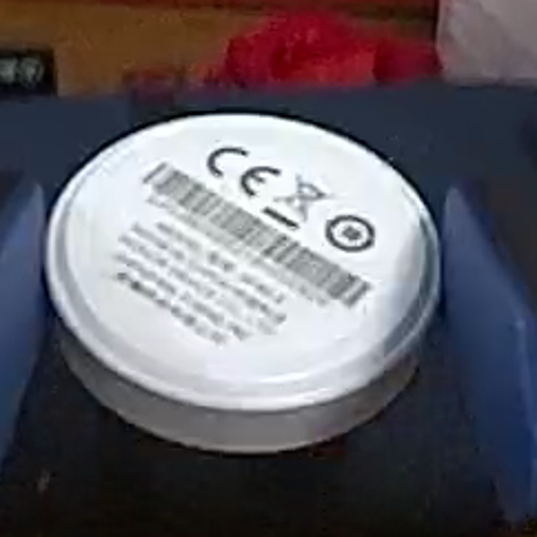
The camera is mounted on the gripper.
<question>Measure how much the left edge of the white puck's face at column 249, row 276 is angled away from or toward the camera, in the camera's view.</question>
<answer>Toward the camera by 4°</answer>
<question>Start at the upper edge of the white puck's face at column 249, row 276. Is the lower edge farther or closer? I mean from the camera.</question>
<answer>Closer</answer>
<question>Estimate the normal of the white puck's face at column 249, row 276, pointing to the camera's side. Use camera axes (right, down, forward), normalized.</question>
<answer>(0.06, -0.62, -0.78)</answer>
